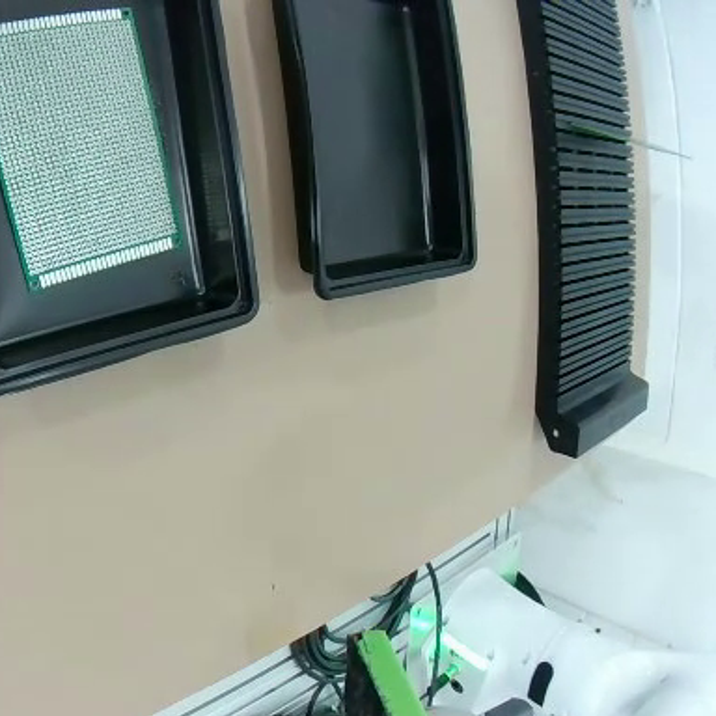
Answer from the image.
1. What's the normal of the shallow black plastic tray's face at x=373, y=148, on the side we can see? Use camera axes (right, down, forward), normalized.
x=0.70, y=0.15, z=-0.70
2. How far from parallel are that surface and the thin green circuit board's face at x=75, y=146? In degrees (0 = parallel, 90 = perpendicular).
2°
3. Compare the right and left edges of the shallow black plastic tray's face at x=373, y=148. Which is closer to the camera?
left
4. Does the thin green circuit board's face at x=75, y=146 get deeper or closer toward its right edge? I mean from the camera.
deeper
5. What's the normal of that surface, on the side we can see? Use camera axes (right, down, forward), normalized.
x=0.72, y=0.15, z=-0.67
